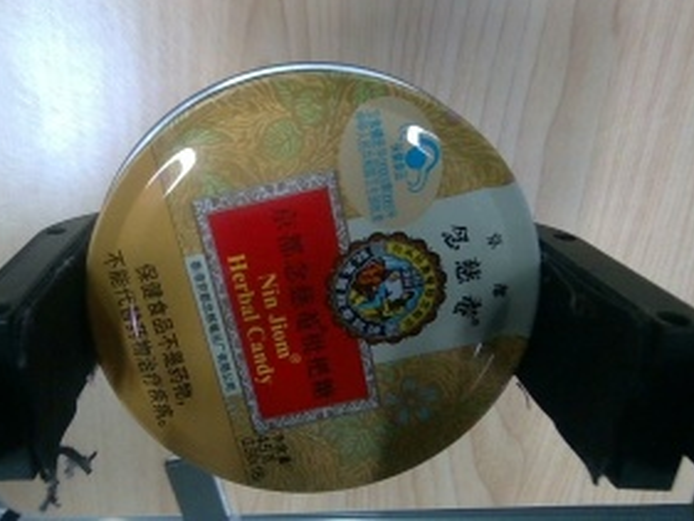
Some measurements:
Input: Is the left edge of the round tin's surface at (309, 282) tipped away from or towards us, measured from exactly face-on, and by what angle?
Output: 7° towards.
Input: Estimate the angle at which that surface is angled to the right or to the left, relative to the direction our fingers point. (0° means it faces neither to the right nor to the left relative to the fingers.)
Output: 0°.
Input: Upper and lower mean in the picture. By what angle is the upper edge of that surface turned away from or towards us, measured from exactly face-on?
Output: 21° towards.
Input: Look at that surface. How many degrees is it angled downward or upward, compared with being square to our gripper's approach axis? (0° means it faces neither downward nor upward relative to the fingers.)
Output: 3° up.
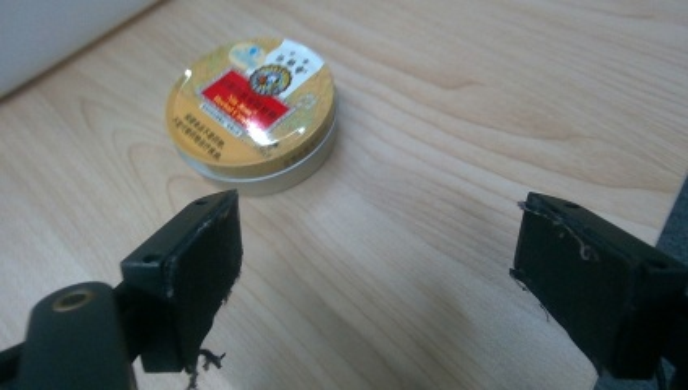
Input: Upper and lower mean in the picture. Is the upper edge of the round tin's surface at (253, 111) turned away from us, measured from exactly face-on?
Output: Yes.
